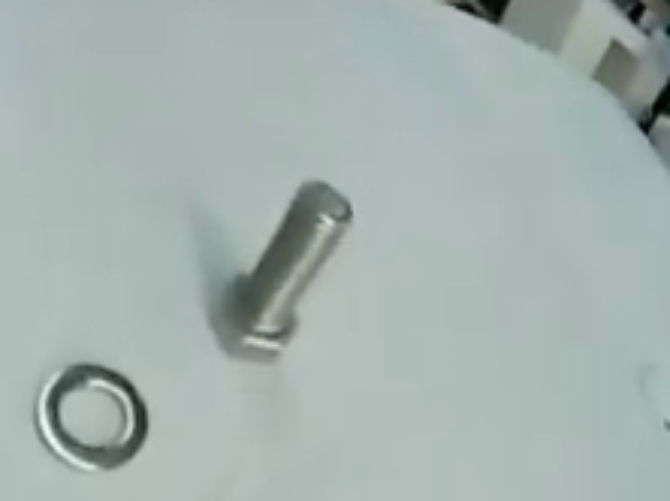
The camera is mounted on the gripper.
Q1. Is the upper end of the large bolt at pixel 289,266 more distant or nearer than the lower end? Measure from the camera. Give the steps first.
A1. Ends: upper 330,186; lower 245,345
Axis, lower to upper (right, down, forward): [0.45, -0.69, -0.56]
Result: Nearer.

